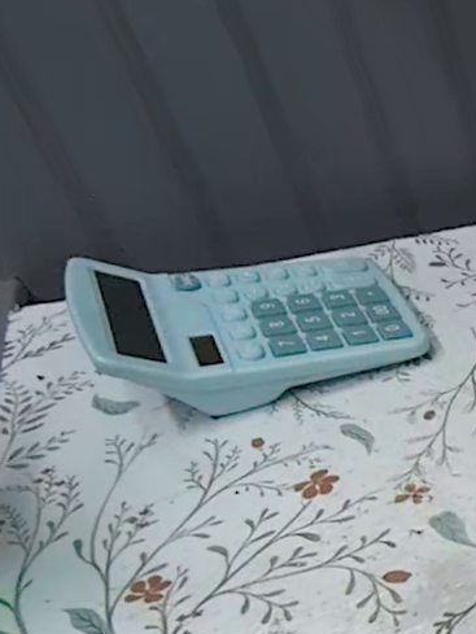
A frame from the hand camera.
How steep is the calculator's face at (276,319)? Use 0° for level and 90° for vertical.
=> 8 deg
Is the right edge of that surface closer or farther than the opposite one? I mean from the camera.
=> closer
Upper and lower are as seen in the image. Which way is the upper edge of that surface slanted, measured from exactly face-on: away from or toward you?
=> away
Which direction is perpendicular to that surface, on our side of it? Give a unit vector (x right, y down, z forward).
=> x=-0.17, y=-0.89, z=-0.43
